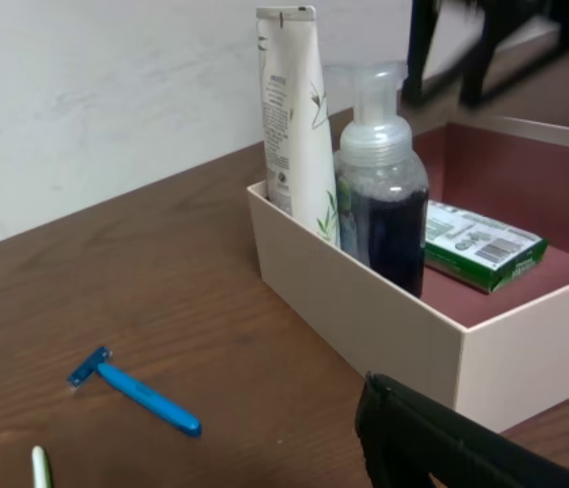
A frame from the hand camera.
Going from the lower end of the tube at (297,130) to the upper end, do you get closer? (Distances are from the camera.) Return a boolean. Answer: true
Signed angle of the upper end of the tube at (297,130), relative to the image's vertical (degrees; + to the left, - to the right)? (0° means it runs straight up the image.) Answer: 7
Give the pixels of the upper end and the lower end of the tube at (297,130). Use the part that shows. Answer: (280,1) and (311,247)
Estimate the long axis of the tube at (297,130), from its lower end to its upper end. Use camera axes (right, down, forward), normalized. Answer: x=-0.13, y=-0.90, z=-0.41
